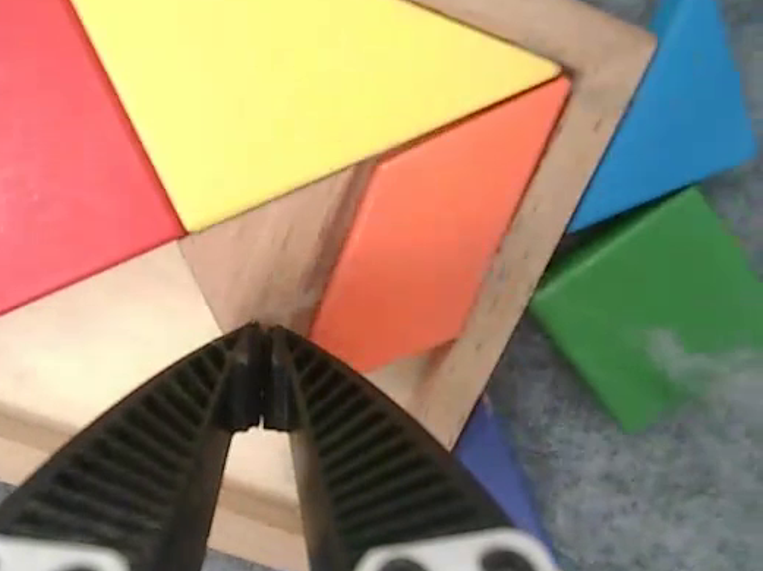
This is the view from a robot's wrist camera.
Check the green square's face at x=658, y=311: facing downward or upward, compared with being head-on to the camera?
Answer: downward
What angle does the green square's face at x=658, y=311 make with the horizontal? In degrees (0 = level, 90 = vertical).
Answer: 0 degrees
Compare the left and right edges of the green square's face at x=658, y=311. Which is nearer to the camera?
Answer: the left edge
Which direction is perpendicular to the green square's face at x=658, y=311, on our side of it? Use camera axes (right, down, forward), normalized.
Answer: [0.12, 0.37, -0.92]
